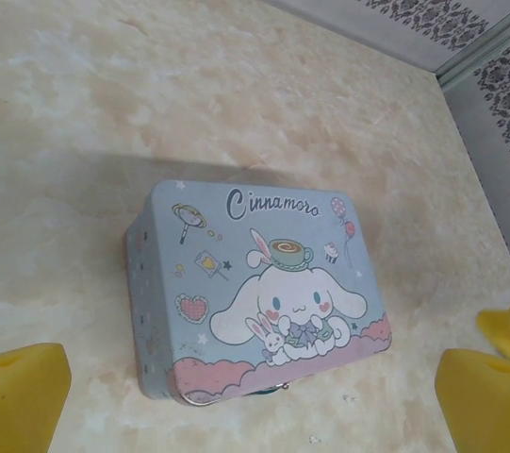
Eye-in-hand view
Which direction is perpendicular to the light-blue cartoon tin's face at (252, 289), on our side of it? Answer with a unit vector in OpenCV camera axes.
(0.53, -0.35, -0.77)
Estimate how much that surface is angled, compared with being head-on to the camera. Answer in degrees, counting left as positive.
-32
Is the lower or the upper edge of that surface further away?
upper
